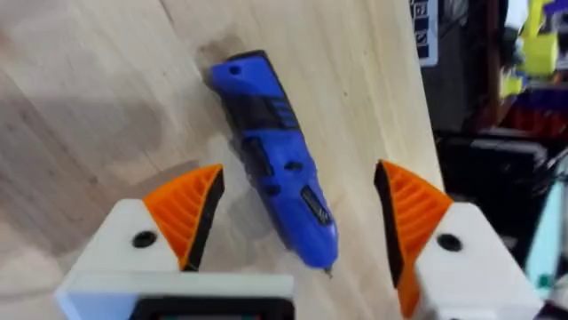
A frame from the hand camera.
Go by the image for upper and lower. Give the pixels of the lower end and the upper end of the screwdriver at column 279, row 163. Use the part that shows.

column 325, row 272 and column 233, row 56

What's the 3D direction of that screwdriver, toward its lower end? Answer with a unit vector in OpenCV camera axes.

(0.36, 0.87, 0.35)

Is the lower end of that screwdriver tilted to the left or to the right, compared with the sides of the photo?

Right

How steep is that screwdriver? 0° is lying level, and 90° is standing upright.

6°

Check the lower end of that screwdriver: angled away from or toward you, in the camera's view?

Away

